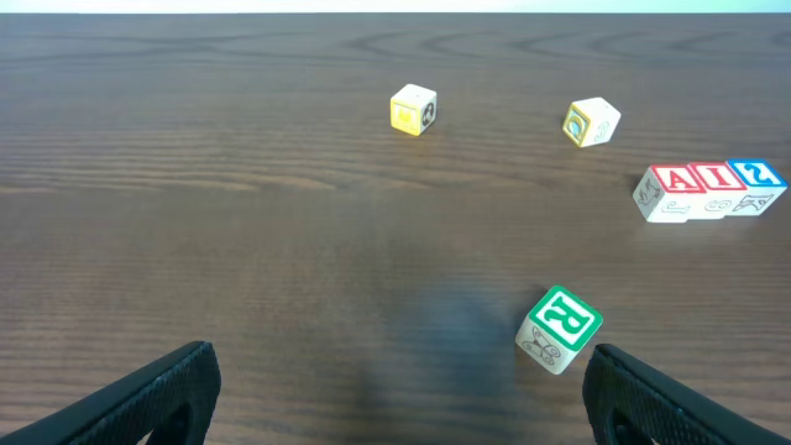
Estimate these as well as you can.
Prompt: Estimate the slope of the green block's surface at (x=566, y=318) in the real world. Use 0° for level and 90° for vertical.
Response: 2 degrees

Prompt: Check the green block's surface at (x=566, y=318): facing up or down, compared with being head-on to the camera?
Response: Up

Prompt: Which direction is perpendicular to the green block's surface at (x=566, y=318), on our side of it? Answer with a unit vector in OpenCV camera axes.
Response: x=-0.02, y=-0.65, z=-0.76

